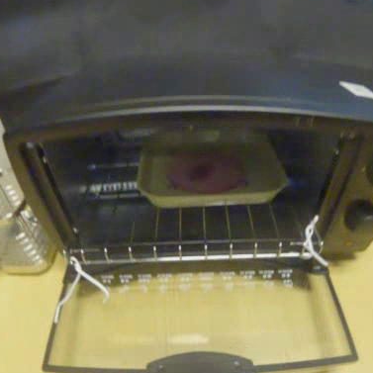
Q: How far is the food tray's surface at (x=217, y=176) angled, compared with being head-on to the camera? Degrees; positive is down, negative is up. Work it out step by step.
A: Normal (right, down, forward): x=-0.08, y=-0.75, z=-0.66
Result: -50
